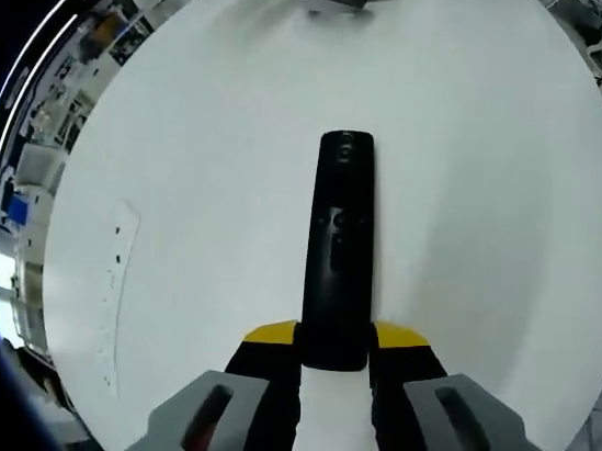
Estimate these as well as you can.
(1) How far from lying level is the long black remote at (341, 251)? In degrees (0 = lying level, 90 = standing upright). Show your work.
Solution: Ends: upper (346, 130); lower (334, 370)
Axis, lower to upper (right, down, forward): (0.11, -0.95, 0.29)
Up: (-0.27, -0.20, -0.94)
Result: 7 deg
